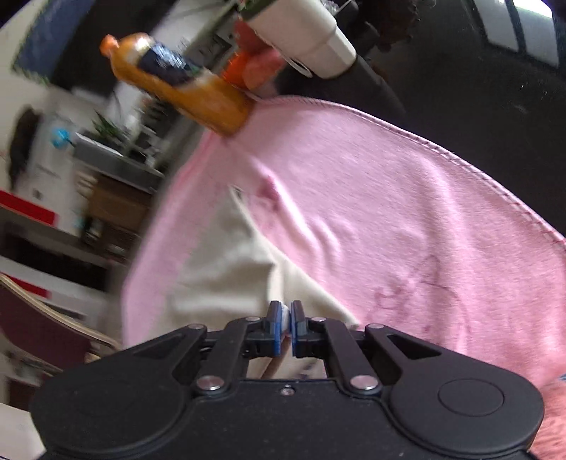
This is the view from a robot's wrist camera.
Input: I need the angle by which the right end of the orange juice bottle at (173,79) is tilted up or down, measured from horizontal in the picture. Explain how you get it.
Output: Ends: right (244,123); left (101,42)
Result: 30° down
